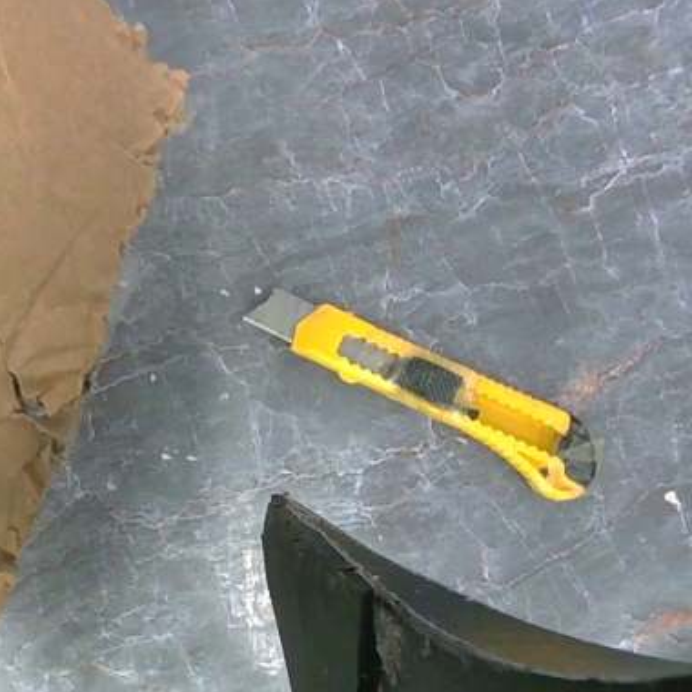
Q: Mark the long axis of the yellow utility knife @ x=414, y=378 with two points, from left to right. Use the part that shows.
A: x=254, y=299 and x=599, y=470
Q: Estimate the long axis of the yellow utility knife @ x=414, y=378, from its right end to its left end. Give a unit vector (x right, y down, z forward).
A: (-0.87, -0.46, -0.17)
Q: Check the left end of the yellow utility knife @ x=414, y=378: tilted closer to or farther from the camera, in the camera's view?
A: closer
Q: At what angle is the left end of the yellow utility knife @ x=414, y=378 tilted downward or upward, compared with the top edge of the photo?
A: up by 26°
